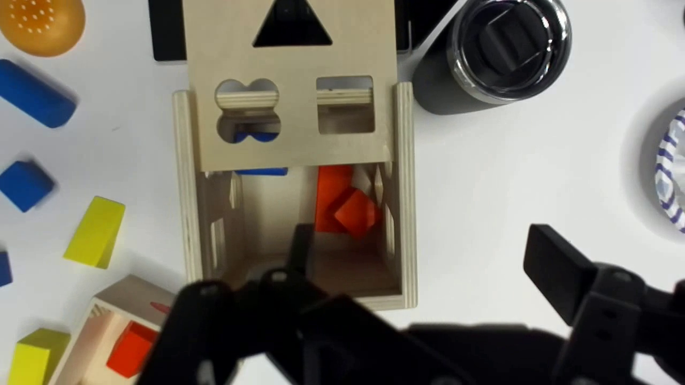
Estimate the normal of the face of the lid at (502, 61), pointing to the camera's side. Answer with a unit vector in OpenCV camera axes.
[0.02, 0.19, -0.98]
